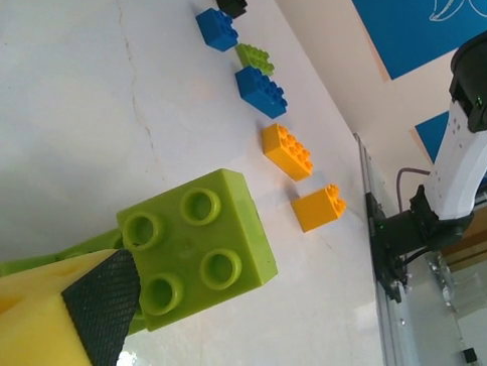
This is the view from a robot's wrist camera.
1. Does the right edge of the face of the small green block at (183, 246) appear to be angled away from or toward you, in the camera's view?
Toward me
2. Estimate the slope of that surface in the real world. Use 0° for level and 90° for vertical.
77°
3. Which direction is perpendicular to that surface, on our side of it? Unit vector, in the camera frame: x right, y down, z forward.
(-0.30, -0.13, -0.94)
